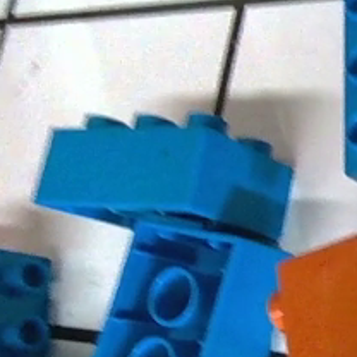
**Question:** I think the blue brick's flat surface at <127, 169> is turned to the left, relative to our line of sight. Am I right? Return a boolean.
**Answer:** true

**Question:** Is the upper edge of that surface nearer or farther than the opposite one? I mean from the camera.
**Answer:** farther

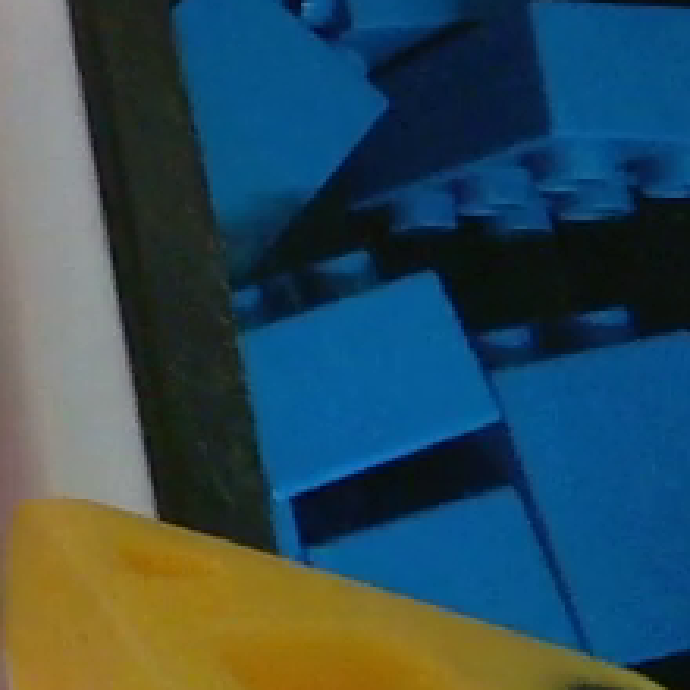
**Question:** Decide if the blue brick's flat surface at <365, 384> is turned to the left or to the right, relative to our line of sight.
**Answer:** to the right

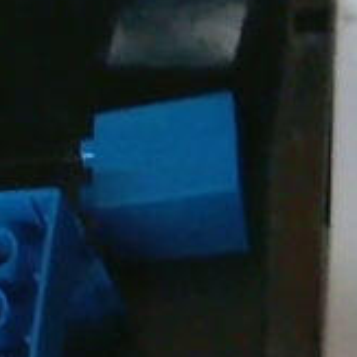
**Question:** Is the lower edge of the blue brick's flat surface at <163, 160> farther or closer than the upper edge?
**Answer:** closer

